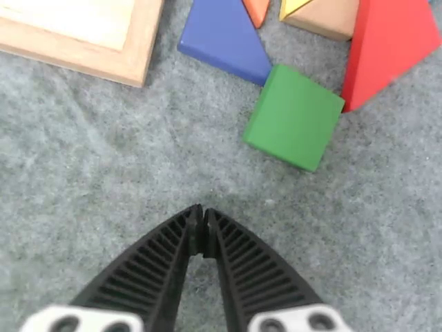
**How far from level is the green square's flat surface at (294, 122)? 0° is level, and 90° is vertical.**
4°

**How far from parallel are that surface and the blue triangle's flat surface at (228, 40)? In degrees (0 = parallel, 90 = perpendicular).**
3°

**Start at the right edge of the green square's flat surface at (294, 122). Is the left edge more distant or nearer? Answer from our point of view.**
Nearer

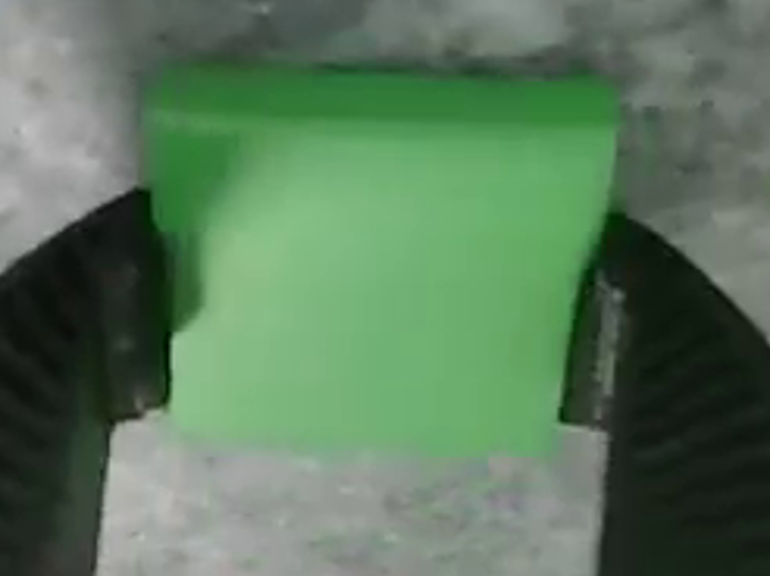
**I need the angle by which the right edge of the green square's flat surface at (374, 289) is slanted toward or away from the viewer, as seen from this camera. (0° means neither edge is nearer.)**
Away by 1°

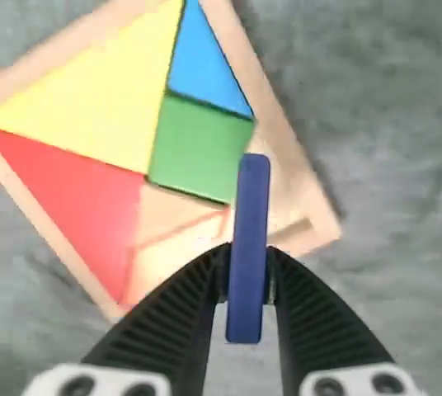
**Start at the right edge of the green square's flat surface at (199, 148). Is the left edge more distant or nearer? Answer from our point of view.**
More distant

